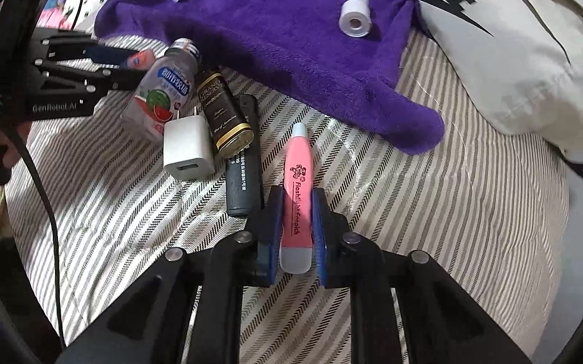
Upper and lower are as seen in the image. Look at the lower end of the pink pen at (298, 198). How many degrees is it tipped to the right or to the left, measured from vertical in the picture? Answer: 1 degree to the left
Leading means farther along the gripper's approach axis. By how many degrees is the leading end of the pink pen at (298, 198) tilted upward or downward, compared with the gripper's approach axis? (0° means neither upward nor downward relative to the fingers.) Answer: 44 degrees upward
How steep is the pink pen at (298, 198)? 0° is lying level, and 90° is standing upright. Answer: 4 degrees
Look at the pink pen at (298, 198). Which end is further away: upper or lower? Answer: the upper end
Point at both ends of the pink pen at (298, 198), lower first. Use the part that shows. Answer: (297, 274) and (299, 122)
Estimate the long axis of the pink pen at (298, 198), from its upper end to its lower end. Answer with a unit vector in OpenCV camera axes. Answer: (-0.02, 0.94, -0.34)
